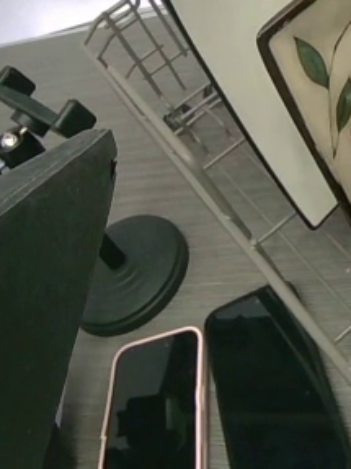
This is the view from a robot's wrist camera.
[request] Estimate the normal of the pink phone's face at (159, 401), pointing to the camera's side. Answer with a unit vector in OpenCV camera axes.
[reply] (-0.45, -0.57, -0.69)
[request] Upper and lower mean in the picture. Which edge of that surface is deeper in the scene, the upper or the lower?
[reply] upper
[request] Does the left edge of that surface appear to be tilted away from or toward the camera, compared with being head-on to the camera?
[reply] away
